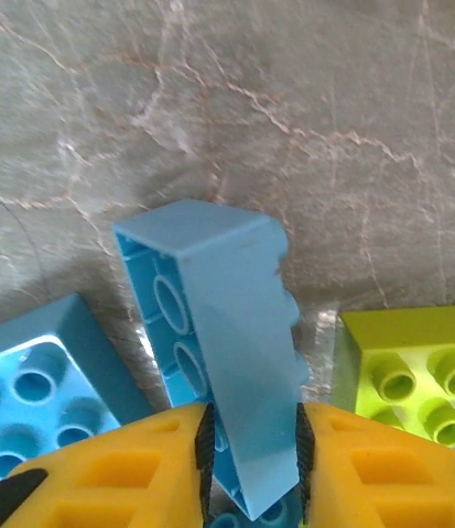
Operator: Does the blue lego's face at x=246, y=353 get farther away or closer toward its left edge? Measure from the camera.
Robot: closer
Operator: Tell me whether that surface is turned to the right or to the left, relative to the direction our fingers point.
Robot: right
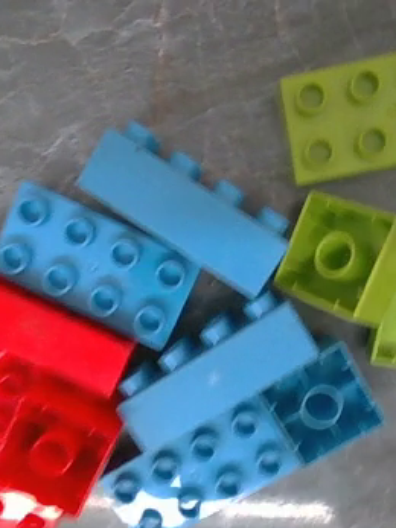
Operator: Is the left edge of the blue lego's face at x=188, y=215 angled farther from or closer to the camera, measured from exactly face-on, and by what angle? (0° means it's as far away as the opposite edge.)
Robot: farther by 4 deg
